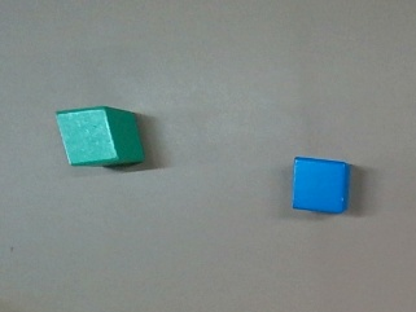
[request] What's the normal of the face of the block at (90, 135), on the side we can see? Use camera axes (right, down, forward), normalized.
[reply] [-0.35, -0.01, -0.94]
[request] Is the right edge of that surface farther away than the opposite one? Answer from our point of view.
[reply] no
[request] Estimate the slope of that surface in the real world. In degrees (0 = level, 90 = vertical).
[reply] 1 degree
